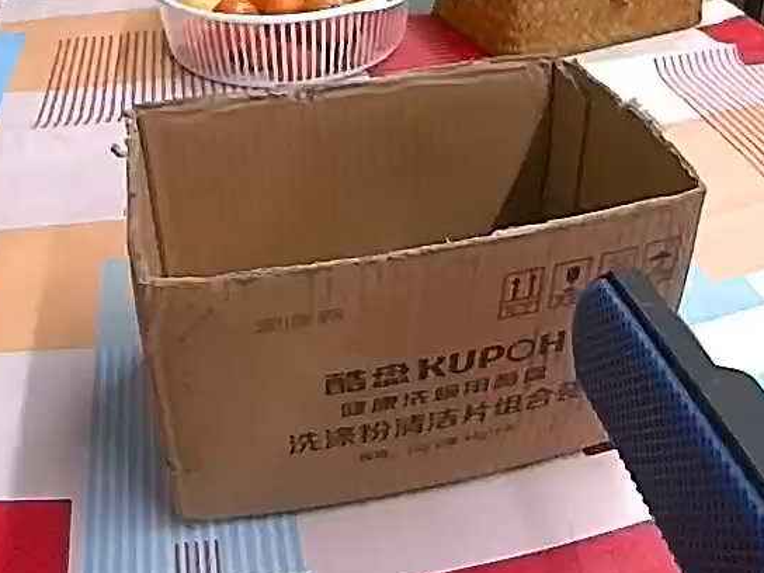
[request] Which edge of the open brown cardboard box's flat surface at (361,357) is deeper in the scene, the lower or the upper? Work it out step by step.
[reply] Normal (right, down, forward): (0.24, 0.63, -0.74)
Result: the lower edge
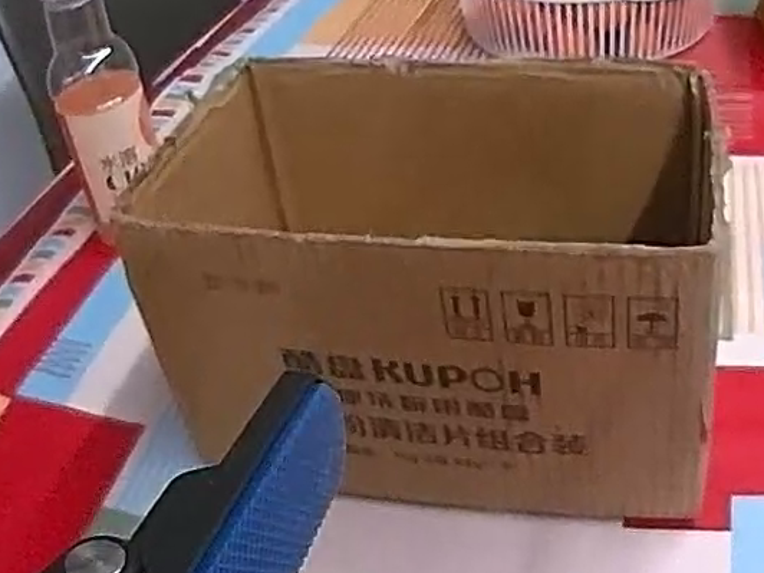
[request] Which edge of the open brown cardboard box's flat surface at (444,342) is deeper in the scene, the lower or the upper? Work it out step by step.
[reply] Normal (right, down, forward): (-0.28, 0.64, -0.72)
Result: the lower edge
